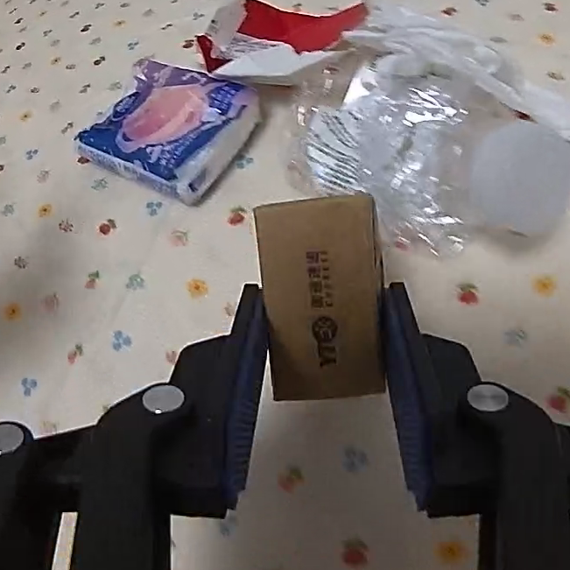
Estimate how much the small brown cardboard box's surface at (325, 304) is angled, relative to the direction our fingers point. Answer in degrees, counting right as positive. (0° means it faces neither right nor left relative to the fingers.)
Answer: -6
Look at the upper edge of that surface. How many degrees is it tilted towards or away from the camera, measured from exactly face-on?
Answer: Towards by 11 degrees
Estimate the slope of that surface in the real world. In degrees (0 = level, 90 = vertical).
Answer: 37 degrees
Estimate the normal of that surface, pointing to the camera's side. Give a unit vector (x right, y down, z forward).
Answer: [-0.17, 0.15, -0.97]
